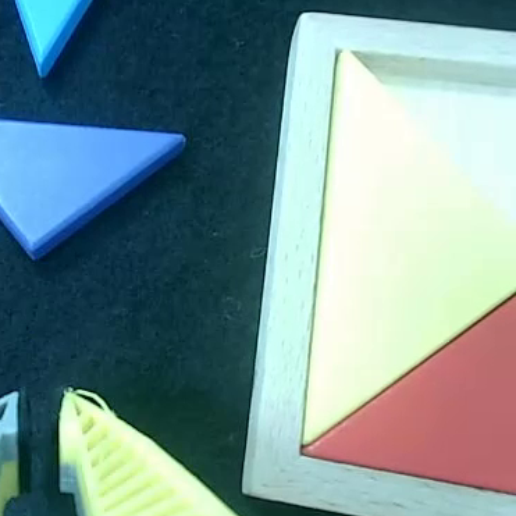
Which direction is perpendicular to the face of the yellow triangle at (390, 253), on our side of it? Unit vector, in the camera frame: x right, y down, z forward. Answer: (0.19, -0.31, -0.93)
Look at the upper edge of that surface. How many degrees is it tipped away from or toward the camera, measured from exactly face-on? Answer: Away by 19 deg
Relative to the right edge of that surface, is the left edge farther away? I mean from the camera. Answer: No
